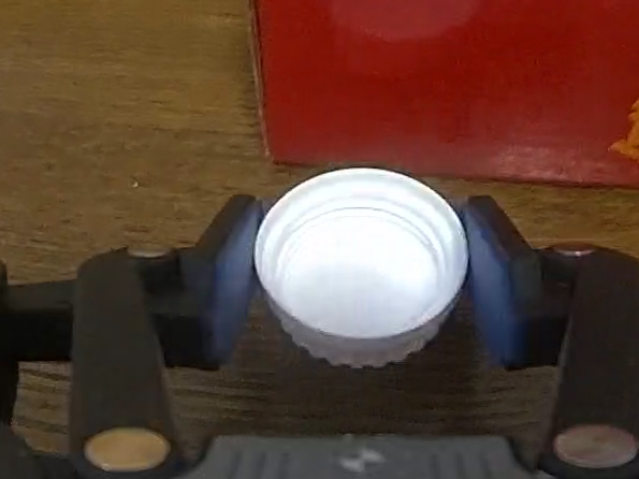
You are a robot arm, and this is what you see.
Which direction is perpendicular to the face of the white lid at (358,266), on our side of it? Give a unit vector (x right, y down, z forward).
(0.00, -0.39, -0.92)
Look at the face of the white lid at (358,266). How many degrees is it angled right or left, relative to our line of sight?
3° right
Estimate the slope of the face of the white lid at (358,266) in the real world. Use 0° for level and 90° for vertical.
16°
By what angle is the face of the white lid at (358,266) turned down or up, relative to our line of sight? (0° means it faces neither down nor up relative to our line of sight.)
21° up
